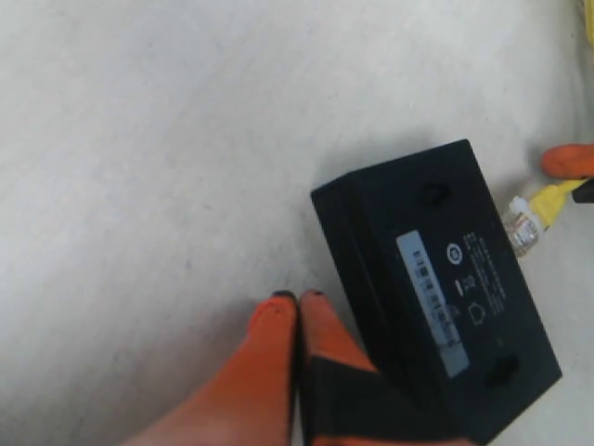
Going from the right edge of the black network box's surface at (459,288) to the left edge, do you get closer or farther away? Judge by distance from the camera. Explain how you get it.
Normal (right, down, forward): (0.49, -0.20, -0.85)
Result: Closer.

